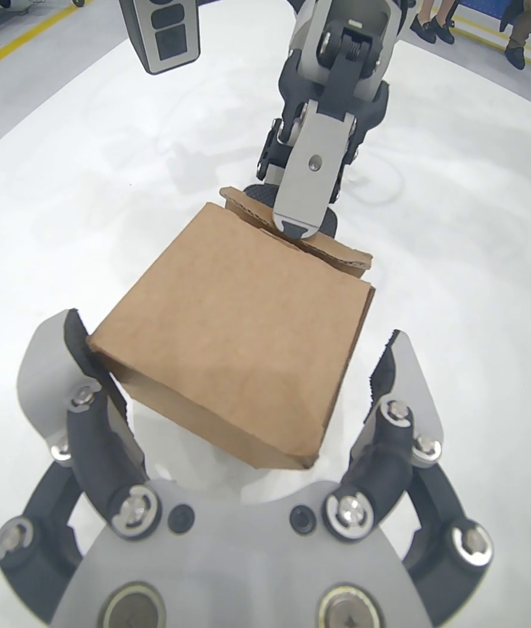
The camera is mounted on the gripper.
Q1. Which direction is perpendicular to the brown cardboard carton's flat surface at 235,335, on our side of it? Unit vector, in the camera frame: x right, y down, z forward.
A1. [0.18, -0.43, -0.88]

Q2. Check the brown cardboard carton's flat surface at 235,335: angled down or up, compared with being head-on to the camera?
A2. up

